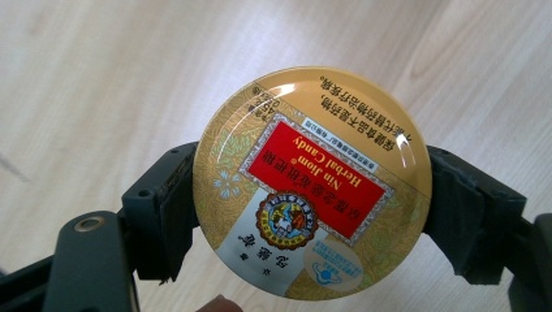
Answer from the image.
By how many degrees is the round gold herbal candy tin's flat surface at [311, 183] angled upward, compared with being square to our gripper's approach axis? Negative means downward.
10
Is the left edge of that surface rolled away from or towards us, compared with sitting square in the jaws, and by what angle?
Away from us by 5°.
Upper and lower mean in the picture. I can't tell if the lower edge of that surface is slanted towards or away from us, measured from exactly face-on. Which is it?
Away from us.
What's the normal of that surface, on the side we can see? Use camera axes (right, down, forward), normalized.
[-0.08, 0.12, -0.99]
